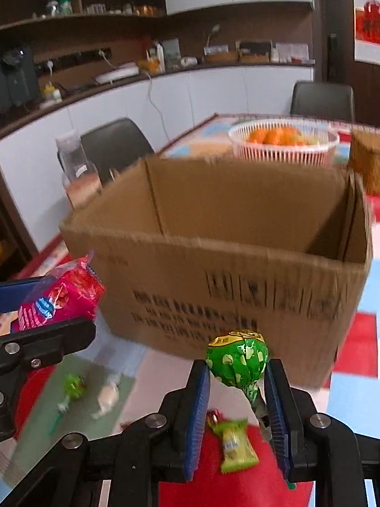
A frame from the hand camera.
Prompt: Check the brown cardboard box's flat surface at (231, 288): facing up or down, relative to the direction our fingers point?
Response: down

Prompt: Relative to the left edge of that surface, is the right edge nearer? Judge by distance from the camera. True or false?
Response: true

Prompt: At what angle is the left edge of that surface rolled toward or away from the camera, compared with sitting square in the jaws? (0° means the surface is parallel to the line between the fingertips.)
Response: away by 18°

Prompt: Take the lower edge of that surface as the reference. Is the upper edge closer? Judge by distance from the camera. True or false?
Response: true

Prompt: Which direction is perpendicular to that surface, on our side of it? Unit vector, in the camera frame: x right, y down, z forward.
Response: (-0.42, 0.61, -0.67)

